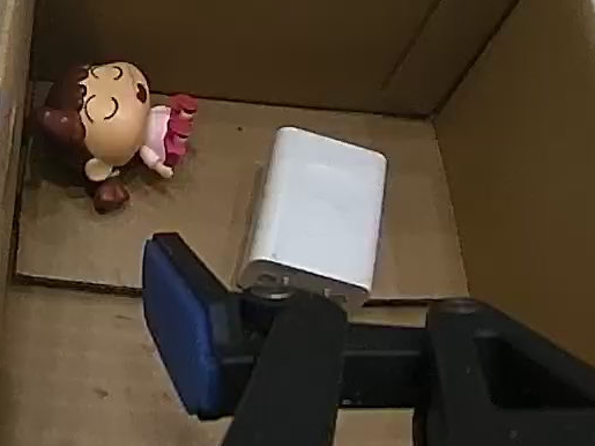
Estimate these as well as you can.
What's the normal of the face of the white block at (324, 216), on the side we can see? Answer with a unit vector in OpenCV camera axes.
[0.29, -0.46, -0.84]
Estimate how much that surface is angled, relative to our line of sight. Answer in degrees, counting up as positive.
29
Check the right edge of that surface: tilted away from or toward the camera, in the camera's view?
Away
